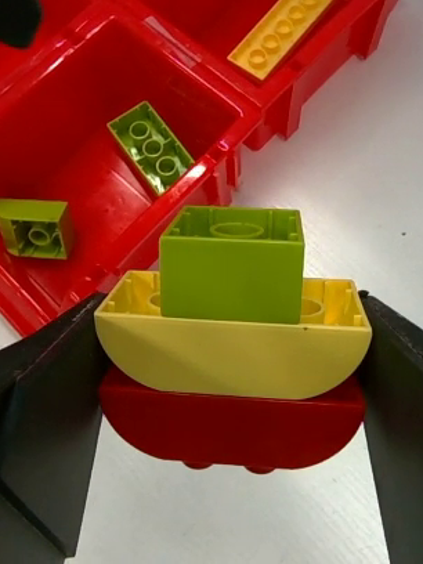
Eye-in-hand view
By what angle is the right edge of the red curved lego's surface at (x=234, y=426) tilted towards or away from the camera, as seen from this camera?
5 deg towards.
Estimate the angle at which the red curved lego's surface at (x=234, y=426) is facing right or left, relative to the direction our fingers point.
4 deg left.
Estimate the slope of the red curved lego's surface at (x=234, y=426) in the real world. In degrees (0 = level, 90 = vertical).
38 deg.
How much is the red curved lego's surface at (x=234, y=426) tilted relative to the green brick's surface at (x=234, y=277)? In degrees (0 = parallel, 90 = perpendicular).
1 deg.
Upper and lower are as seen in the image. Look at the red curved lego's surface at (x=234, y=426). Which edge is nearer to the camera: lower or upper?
Upper.
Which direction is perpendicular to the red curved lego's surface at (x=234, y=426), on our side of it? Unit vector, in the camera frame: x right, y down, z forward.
[-0.10, 0.41, -0.90]
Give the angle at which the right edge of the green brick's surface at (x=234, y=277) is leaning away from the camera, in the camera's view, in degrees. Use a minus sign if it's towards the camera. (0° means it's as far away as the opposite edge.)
-5
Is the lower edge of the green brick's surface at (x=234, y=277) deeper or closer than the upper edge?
Deeper.
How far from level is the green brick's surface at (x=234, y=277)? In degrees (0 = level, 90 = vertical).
38 deg.
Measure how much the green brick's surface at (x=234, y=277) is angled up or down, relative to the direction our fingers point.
30 deg up.
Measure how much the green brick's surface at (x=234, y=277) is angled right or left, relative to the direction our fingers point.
4 deg left.
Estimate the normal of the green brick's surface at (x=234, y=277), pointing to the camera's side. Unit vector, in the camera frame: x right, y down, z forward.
[-0.11, 0.41, -0.90]
